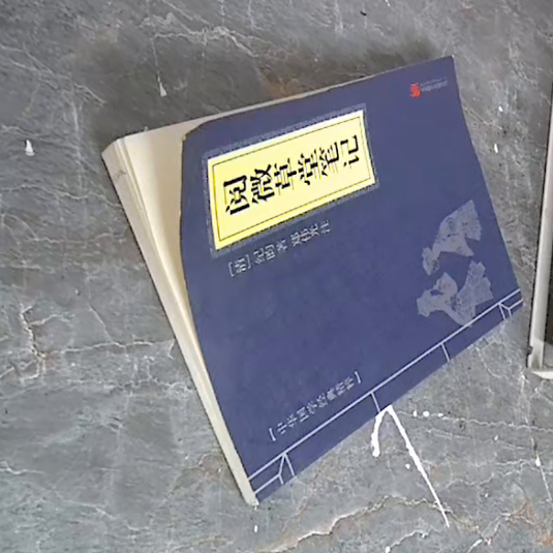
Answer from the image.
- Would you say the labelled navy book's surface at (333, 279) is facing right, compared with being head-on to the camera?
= Yes.
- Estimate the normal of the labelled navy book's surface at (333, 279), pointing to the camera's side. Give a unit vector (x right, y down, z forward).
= x=0.60, y=-0.07, z=-0.80
